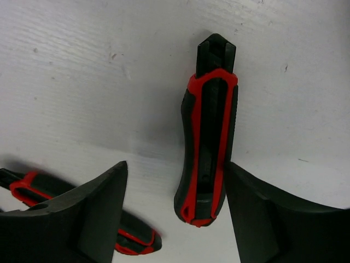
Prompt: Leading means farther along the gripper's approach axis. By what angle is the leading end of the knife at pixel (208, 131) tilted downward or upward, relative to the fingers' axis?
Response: upward by 75°

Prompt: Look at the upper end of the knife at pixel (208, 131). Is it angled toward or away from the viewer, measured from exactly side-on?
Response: toward the viewer

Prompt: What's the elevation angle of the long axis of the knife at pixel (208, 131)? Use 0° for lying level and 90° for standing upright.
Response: 1°

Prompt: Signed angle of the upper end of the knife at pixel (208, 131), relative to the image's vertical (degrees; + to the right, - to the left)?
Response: 7

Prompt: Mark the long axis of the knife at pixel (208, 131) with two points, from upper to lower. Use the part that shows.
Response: (219, 33) and (196, 226)

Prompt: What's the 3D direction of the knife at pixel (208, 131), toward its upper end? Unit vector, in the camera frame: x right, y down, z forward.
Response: x=0.02, y=-0.84, z=-0.54

